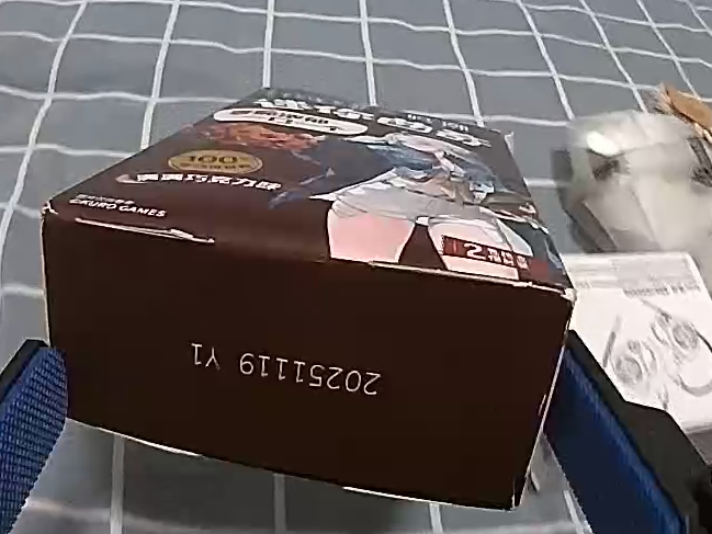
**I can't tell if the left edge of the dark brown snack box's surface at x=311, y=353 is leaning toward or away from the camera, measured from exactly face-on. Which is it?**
away from the camera

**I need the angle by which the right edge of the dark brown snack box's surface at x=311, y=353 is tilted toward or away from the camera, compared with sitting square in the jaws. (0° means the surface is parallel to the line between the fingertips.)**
11° toward the camera

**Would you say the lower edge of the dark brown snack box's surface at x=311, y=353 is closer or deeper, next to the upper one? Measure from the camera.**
deeper

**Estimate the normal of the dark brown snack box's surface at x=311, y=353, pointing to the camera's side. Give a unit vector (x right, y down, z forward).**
x=-0.10, y=0.29, z=-0.95

